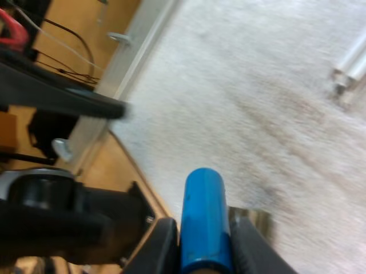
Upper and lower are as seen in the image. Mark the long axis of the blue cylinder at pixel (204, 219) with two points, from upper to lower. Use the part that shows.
(203, 168) and (205, 273)

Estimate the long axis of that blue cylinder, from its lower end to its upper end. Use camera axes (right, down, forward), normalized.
(0.05, -0.33, 0.94)

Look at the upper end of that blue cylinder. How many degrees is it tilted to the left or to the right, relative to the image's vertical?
1 degree to the left.

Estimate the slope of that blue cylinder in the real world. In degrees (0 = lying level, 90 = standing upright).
34 degrees.

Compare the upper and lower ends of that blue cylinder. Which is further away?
The upper end.

